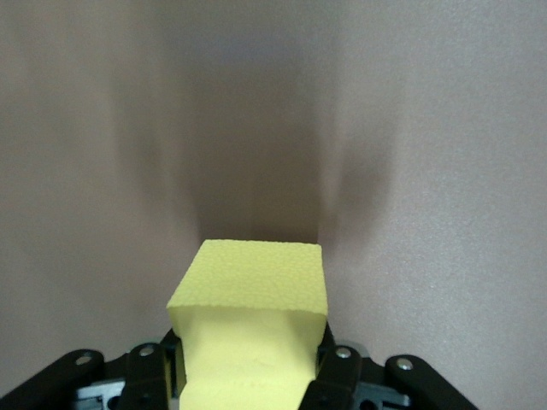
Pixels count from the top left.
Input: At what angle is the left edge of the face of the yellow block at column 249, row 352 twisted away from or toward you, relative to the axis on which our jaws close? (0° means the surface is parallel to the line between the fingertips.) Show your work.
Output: Normal (right, down, forward): [-0.07, 0.29, -0.96]
Line between the fingertips: [1.00, -0.02, -0.01]
Result: 4 degrees away
